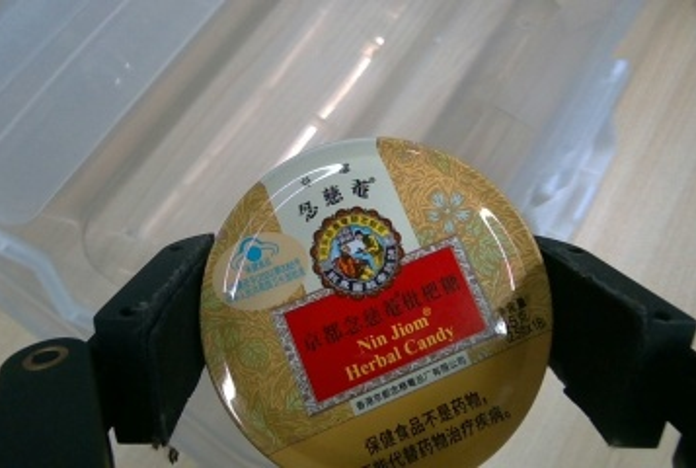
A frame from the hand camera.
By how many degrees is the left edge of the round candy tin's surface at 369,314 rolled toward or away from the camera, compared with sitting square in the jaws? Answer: Toward the camera by 3 degrees
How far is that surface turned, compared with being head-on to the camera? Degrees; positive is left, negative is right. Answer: -8
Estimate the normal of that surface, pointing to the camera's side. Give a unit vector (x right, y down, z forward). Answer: [0.09, -0.13, -0.99]
